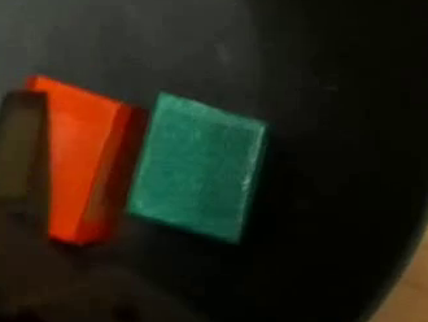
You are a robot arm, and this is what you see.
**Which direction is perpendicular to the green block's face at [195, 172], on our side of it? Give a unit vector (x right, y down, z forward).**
(0.01, 0.05, -1.00)

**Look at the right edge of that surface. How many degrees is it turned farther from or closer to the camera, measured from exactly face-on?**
1 degree closer to the camera

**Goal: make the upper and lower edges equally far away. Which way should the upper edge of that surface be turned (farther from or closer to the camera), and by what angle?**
turn it 3 degrees farther from the camera

